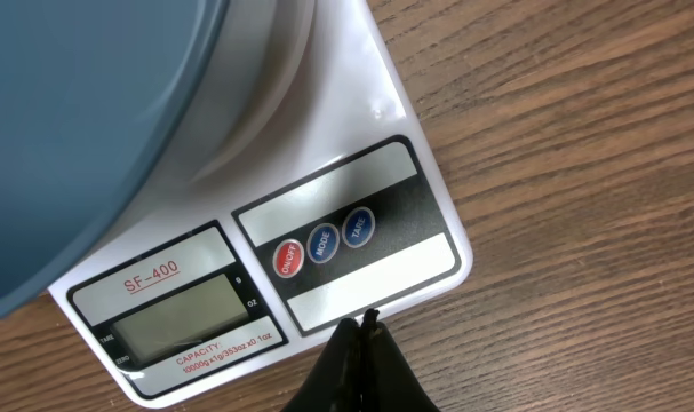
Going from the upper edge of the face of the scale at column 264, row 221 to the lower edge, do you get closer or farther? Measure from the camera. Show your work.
Normal (right, down, forward): x=-0.05, y=0.23, z=-0.97
Result: farther
